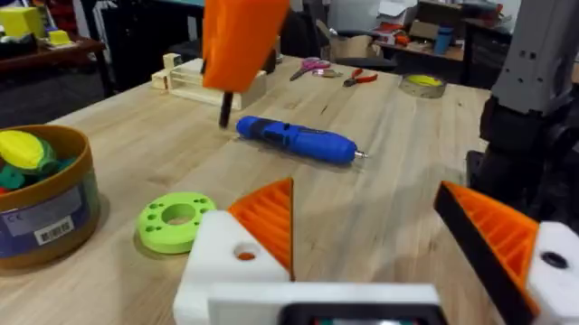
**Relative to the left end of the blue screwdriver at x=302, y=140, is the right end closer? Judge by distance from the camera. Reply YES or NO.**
YES

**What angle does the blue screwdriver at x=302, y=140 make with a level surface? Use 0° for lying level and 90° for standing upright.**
2°

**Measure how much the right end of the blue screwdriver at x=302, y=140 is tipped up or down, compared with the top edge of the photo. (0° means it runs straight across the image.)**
down by 14°

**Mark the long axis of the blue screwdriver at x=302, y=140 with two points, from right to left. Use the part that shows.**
x=367, y=156 and x=237, y=123

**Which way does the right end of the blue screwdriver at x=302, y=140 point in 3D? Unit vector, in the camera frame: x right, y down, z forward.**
(0.90, 0.26, -0.36)

